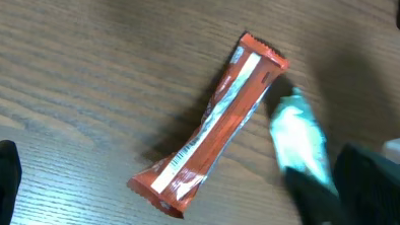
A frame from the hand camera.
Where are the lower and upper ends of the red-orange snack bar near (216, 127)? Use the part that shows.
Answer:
(157, 212) and (270, 47)
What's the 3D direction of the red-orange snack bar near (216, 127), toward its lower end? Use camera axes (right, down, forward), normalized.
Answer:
(-0.57, 0.78, -0.24)
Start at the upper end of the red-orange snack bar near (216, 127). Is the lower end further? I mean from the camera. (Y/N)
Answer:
N
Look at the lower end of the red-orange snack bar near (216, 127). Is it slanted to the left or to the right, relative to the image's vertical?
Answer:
left
